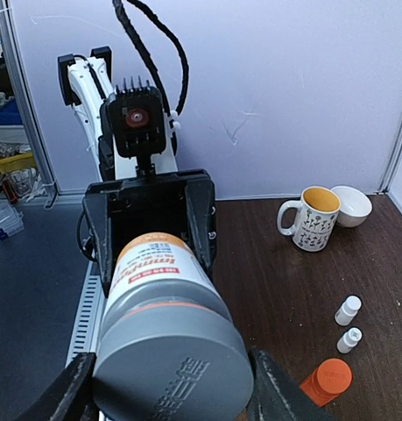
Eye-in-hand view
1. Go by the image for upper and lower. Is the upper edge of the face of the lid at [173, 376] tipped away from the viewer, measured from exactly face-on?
Nope
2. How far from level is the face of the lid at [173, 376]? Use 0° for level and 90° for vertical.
59 degrees
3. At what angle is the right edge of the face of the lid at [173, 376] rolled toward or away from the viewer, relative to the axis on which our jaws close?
3 degrees away from the viewer
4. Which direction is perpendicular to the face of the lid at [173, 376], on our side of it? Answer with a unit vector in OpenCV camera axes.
(0.15, 0.17, -0.97)
